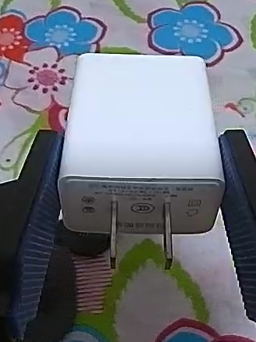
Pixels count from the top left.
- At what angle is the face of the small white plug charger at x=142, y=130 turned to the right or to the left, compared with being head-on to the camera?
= 2 degrees to the right
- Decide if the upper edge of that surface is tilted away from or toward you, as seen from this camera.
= away from me
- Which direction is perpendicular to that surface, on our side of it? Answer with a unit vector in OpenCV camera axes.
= [0.00, -0.57, -0.82]
